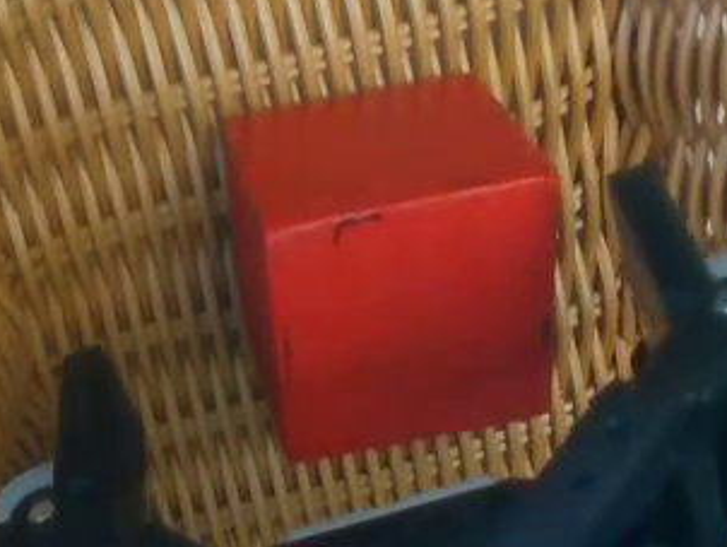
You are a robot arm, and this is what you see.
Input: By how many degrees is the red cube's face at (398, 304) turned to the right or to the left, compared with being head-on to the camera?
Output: Right by 15°.
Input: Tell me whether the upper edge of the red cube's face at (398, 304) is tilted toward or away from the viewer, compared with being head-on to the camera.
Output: Toward.
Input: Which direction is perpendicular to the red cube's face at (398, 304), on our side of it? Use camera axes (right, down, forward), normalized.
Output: x=0.20, y=0.46, z=-0.87
